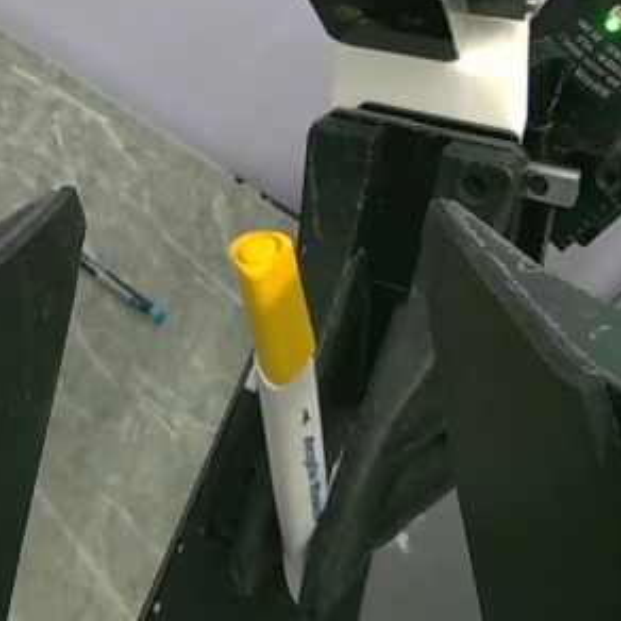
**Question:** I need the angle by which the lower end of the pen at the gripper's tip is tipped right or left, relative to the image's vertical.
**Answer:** 6 degrees right.

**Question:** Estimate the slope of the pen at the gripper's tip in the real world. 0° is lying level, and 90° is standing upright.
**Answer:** 56 degrees.

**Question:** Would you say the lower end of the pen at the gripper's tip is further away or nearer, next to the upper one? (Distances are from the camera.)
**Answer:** Further away.

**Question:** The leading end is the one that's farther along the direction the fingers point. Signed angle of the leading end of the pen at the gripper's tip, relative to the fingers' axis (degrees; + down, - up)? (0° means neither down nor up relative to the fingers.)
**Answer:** -70

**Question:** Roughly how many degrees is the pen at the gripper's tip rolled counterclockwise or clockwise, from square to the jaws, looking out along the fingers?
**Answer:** 5 degrees counterclockwise.

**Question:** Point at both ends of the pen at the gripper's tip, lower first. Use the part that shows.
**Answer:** (310,598) and (270,230)

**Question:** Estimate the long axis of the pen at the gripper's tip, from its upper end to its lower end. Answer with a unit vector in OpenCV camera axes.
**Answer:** x=0.06, y=0.73, z=0.68

